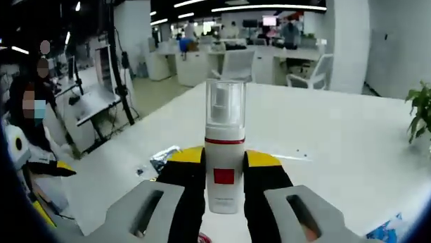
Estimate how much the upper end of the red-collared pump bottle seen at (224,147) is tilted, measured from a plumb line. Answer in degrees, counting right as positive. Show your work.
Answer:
Ends: upper (226,80); lower (223,213)
Axis, lower to upper (right, down, forward): (0.02, -0.96, -0.27)
Up: (-0.08, -0.82, -0.56)
Result: 6
